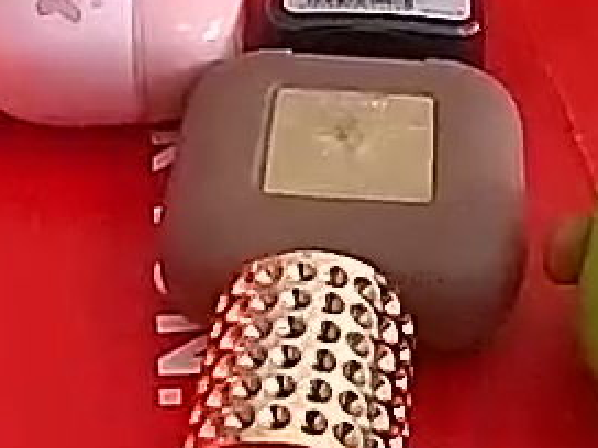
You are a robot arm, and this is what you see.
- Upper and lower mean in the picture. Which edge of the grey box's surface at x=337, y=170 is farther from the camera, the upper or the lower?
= upper
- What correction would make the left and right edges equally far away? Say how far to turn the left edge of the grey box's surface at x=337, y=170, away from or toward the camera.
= turn it 3 degrees away from the camera
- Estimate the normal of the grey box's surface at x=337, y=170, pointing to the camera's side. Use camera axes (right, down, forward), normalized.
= [0.02, -0.72, -0.69]
